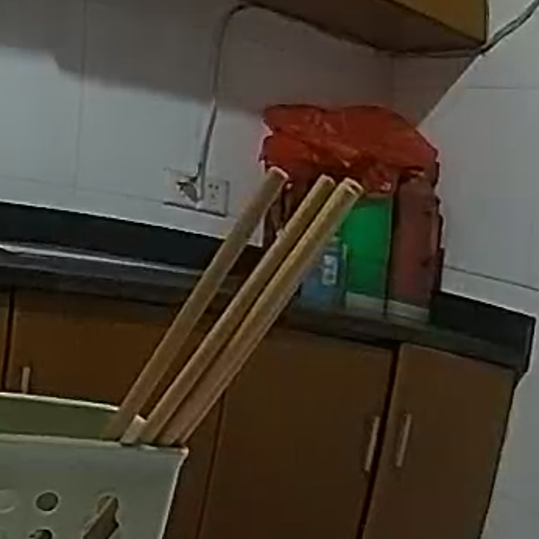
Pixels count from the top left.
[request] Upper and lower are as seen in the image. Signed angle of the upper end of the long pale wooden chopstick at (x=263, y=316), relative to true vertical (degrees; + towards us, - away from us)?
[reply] 9
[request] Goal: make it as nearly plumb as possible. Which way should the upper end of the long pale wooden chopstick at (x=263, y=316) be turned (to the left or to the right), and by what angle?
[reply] turn it to the left by 25°
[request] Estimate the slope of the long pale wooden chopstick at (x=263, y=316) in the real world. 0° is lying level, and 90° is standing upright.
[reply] 64°
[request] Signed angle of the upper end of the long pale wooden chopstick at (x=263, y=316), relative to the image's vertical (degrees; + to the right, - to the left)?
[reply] 34
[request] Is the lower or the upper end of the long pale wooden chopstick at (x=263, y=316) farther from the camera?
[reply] the lower end
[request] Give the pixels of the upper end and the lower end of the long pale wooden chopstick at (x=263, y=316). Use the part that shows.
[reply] (x=352, y=180) and (x=167, y=450)
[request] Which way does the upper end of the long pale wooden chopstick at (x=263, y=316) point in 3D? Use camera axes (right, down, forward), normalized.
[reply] x=0.57, y=-0.81, z=-0.15
